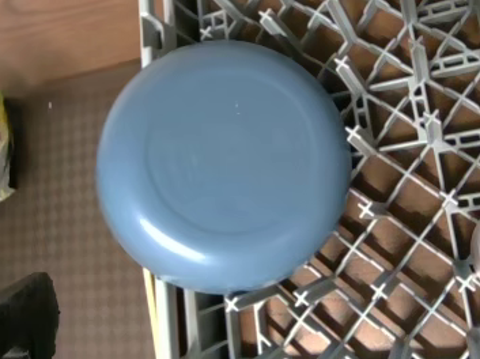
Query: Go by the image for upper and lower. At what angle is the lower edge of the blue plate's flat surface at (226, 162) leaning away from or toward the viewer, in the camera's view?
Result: Toward by 10 degrees
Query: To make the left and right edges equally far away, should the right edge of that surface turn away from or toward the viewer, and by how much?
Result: Turn it away from the viewer by 2 degrees
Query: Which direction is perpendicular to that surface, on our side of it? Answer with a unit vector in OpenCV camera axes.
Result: x=0.00, y=-0.14, z=-0.99
